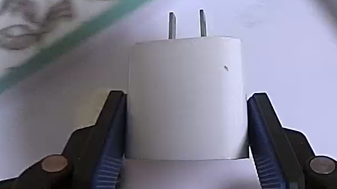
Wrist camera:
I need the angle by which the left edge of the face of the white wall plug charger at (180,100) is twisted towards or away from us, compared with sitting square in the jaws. 12° away
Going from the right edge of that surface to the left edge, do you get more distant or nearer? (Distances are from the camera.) more distant
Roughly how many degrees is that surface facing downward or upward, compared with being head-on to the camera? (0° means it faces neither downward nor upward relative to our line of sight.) 6° up
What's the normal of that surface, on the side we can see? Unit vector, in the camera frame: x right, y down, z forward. [-0.25, -0.12, -0.96]
